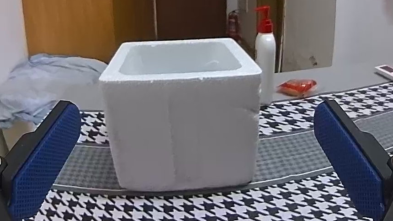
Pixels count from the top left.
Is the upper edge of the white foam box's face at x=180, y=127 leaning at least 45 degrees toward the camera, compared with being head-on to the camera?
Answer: no
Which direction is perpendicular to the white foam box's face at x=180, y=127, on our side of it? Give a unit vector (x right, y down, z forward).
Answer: x=0.10, y=0.46, z=-0.88
